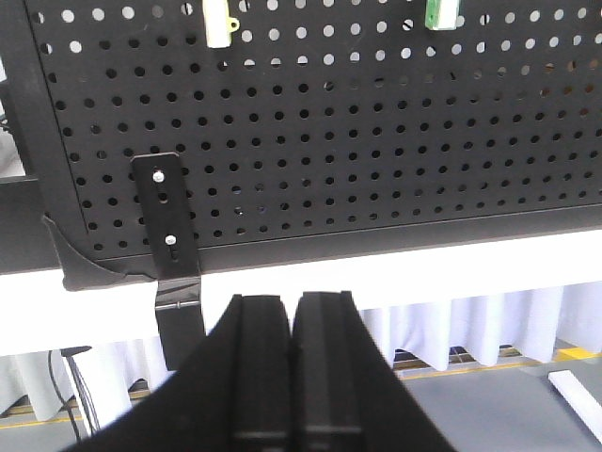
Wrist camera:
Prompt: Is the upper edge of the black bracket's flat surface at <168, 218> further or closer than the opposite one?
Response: Closer.

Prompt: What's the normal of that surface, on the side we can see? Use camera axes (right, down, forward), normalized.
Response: (0.17, 0.45, -0.88)

